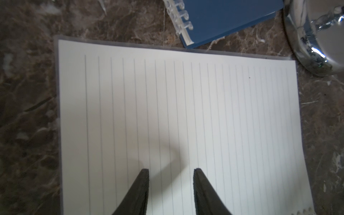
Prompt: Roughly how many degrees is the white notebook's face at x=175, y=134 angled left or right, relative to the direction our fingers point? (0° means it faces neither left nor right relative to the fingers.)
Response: 19 deg right

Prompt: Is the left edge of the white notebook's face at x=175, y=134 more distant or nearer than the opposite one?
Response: nearer

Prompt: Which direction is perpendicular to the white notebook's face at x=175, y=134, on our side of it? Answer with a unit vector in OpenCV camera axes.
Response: (0.29, -0.06, -0.96)

